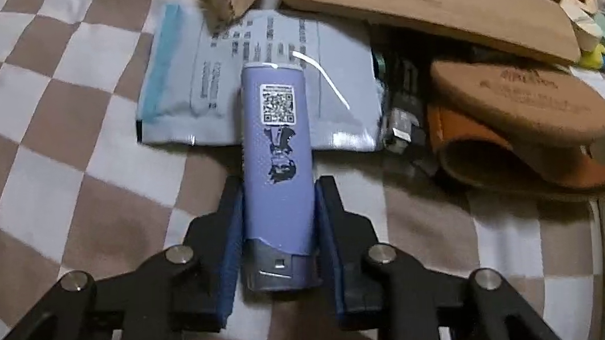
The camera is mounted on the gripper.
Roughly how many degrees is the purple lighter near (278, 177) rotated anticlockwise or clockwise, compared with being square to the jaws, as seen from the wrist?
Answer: 0 degrees
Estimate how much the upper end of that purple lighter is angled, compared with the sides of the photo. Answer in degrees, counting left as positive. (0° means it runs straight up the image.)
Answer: 0
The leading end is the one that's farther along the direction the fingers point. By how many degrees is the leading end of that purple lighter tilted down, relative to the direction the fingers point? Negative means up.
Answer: -51
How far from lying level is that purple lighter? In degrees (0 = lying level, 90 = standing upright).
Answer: 9 degrees
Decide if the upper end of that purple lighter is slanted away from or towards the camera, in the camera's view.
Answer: away
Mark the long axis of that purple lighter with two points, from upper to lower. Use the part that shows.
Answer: (278, 62) and (279, 291)
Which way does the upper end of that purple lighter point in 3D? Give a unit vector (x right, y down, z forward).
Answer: [-0.02, -0.98, 0.21]
